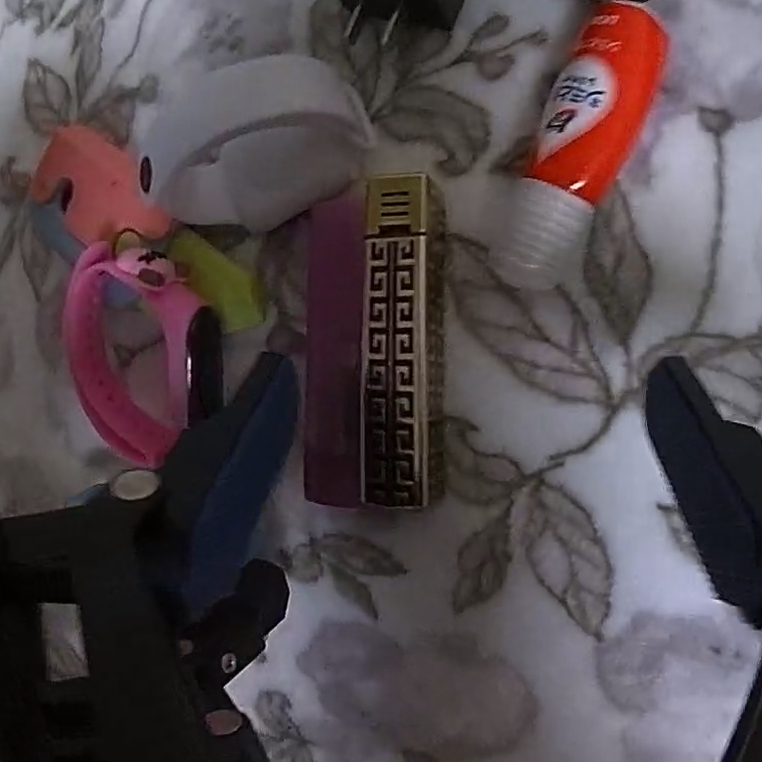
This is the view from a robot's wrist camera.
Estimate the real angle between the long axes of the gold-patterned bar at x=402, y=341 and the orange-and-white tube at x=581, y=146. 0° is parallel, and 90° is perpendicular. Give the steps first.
Ends: upper x=405, y=173; lower x=401, y=508
Axis, lower to upper (right, down, forward): x=0.02, y=-1.00, z=0.01
Other ends: upper x=636, y=4; lower x=522, y=288
Other axis, lower to upper: x=0.38, y=-0.89, z=-0.24
Result: 26 degrees

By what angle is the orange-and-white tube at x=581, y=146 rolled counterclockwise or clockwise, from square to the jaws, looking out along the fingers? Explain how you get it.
Ends: upper x=636, y=4; lower x=522, y=288
Axis, lower to upper (right, down, forward): x=0.38, y=-0.89, z=-0.24
Fingers: x=0.12, y=-0.52, z=0.84
Result: clockwise by 24 degrees

